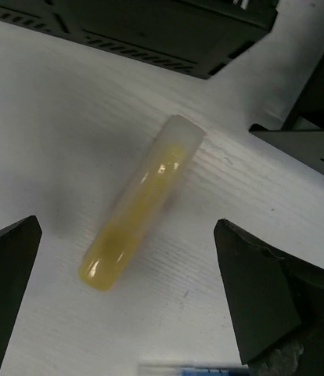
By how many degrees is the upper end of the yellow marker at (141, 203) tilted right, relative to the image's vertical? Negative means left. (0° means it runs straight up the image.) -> 29
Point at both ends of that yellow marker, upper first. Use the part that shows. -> (188, 119) and (93, 288)
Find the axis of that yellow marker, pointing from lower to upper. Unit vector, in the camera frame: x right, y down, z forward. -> (0.49, -0.87, -0.02)
